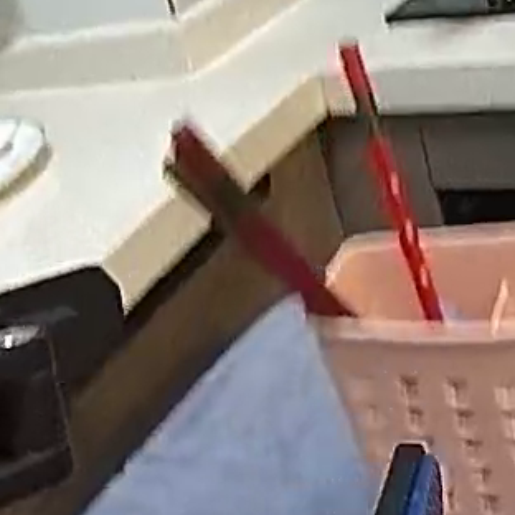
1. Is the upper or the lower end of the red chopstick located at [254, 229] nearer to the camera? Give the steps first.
Ends: upper [165, 135]; lower [344, 322]
Axis, lower to upper (right, down, forward): x=-0.65, y=-0.65, z=-0.40
Result: upper
